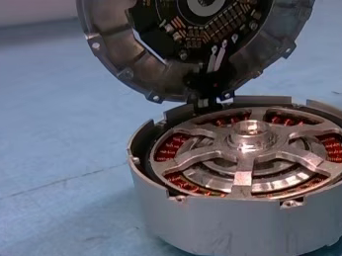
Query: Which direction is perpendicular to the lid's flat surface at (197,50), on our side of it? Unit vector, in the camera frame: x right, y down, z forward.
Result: x=0.37, y=0.47, z=-0.80
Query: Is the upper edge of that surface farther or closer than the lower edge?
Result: Closer.
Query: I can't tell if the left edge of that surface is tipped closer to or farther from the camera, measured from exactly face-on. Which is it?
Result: Closer to the camera.
